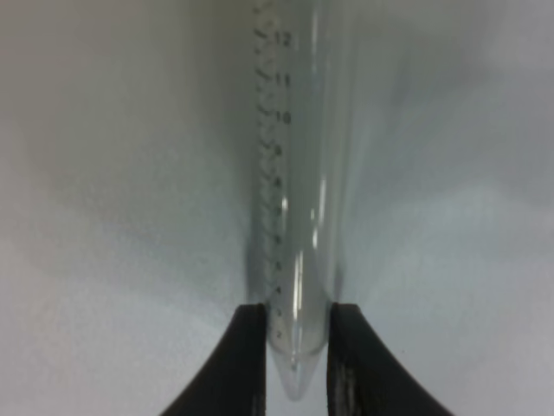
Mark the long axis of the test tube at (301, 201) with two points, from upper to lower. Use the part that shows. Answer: (312, 0) and (291, 399)
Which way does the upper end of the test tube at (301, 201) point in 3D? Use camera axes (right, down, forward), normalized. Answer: [0.03, -0.90, -0.44]
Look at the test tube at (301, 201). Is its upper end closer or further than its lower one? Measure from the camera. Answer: Closer
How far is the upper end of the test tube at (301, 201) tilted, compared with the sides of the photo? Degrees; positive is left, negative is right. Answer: -3
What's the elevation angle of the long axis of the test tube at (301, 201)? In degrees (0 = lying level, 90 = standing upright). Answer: 3 degrees
